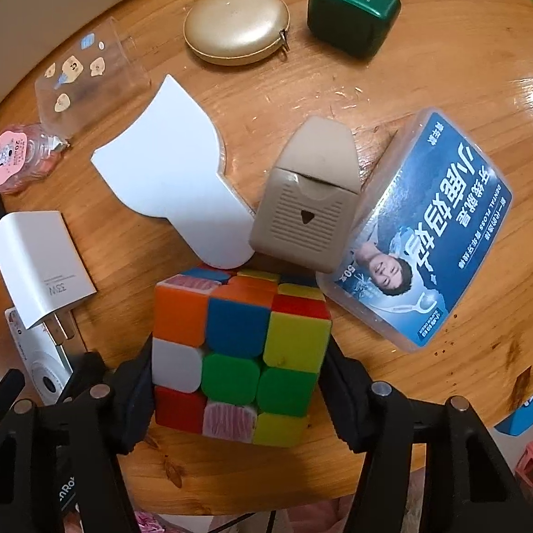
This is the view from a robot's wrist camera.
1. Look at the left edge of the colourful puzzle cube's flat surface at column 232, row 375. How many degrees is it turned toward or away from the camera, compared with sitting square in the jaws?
away by 11 deg
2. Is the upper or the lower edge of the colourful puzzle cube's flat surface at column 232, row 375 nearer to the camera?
upper
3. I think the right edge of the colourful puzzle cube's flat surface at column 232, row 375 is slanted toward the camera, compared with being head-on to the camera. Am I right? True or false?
true
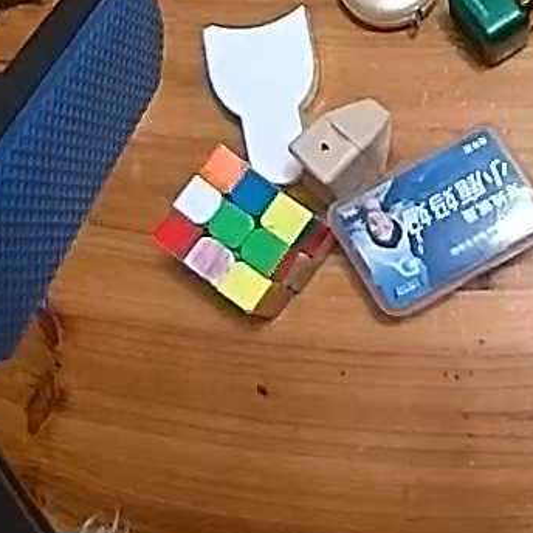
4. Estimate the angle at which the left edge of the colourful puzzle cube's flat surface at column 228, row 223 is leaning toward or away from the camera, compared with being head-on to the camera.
away by 17 deg
